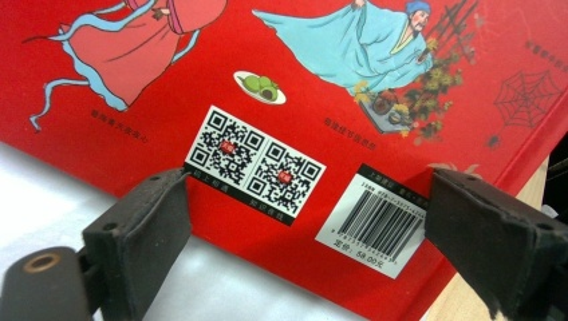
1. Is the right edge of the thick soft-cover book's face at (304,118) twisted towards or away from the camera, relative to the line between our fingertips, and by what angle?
0 deg
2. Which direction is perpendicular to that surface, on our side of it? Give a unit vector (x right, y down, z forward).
x=0.01, y=0.17, z=-0.98
